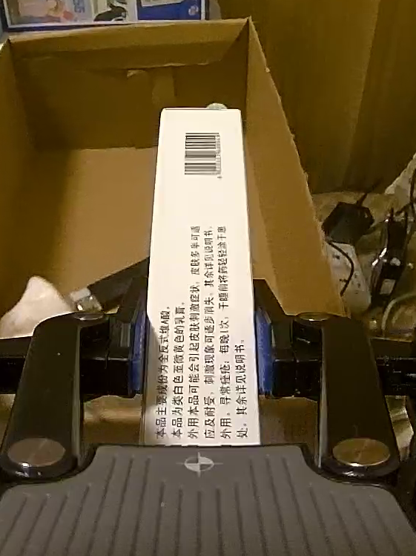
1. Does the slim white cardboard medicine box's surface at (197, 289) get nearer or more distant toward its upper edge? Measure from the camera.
more distant
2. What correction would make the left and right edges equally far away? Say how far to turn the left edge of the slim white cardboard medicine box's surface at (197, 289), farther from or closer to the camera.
turn it 1° closer to the camera
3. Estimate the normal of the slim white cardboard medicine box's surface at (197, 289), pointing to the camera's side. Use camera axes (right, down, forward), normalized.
(0.00, -0.52, -0.85)
